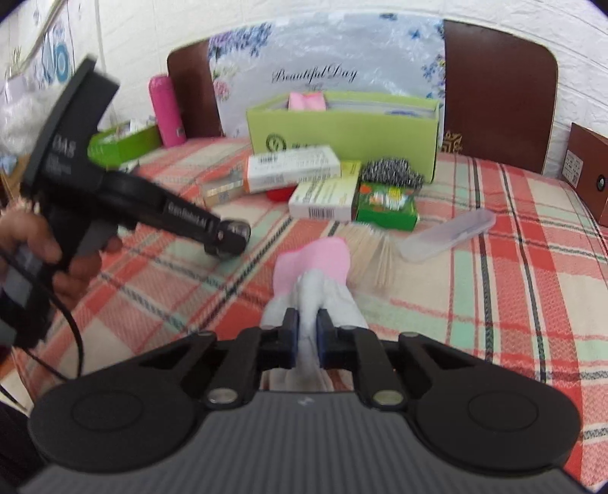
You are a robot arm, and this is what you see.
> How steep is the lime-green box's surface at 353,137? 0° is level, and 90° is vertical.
88 degrees
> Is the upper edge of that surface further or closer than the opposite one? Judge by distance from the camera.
closer
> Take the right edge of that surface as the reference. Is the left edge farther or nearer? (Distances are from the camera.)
farther
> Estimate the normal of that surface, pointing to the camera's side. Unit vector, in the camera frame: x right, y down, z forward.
x=-0.43, y=0.63, z=-0.65
